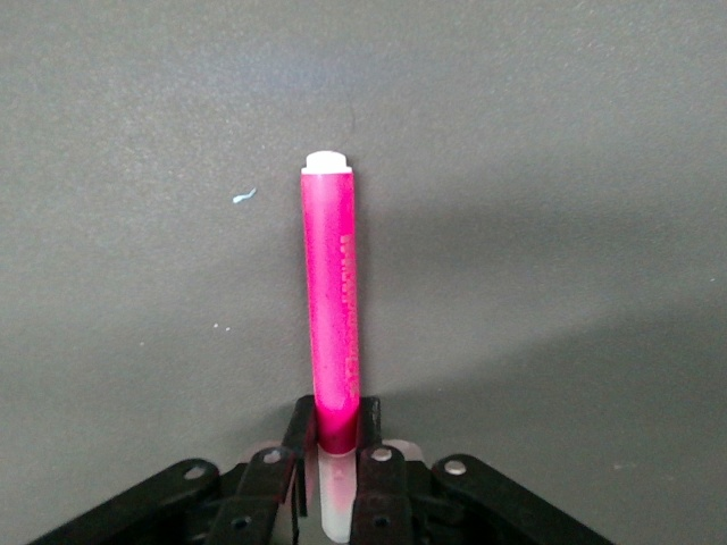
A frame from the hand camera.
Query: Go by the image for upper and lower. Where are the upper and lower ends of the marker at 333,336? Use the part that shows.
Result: 328,151 and 338,542
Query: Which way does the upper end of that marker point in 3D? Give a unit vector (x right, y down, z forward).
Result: x=-0.01, y=-0.97, z=-0.25
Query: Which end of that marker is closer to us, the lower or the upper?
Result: The upper end.
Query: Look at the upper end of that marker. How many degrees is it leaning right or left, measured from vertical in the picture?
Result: 2° left.
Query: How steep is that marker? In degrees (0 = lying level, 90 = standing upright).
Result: 3°.
